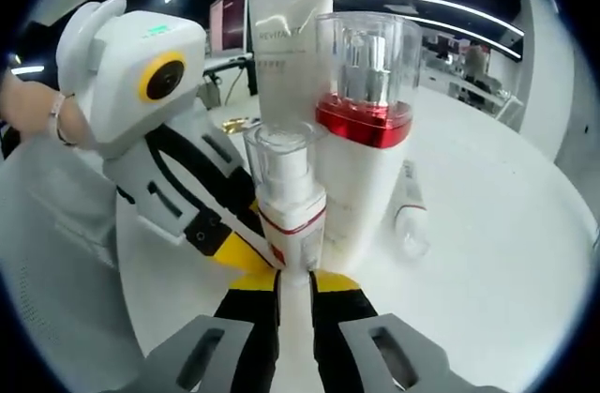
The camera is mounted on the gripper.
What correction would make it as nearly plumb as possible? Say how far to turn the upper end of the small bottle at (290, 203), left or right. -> turn it 3 deg right
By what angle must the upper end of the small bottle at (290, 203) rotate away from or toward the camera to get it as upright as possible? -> turn it 8 deg toward the camera
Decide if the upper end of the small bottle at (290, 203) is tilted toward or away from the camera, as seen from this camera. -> toward the camera
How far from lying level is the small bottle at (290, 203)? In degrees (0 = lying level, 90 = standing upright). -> 82 deg
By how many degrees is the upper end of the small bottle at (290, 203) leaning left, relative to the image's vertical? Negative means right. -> 9
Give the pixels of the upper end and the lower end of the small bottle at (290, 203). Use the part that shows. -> (277, 121) and (303, 284)
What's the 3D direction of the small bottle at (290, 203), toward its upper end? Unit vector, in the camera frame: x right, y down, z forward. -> x=-0.10, y=-0.80, z=-0.60
